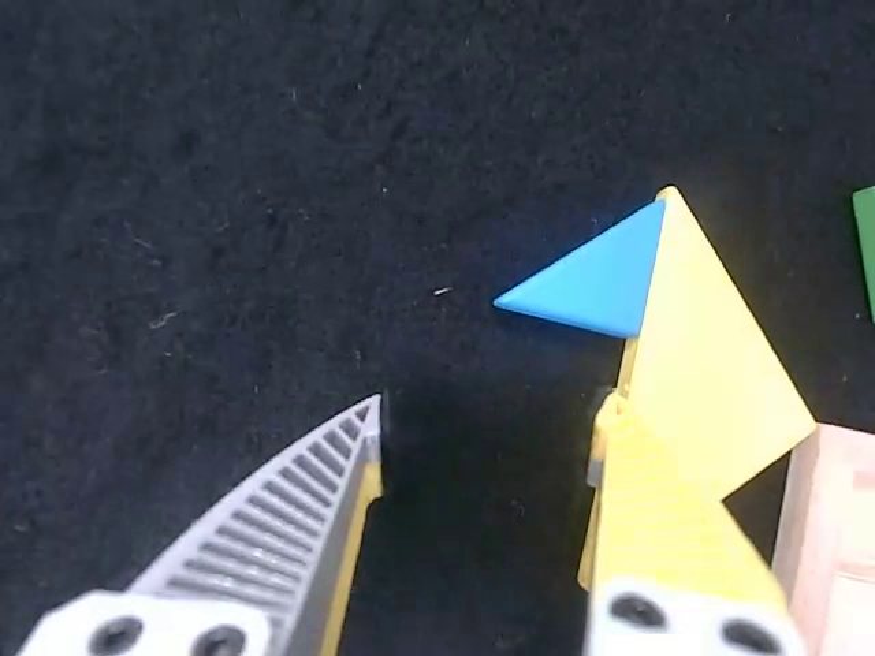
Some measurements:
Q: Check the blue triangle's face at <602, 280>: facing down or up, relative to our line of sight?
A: Up.
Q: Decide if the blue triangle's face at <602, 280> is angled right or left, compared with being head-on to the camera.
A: Right.
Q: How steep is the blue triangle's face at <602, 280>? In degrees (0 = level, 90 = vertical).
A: 2 degrees.
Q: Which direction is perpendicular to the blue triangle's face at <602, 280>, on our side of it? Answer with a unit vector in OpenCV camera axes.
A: (0.16, -0.07, -0.98)
